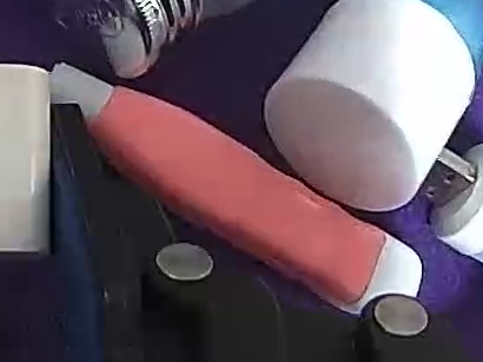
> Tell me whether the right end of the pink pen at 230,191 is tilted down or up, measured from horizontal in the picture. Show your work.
Ends: right 410,302; left 50,74
Result: Down.
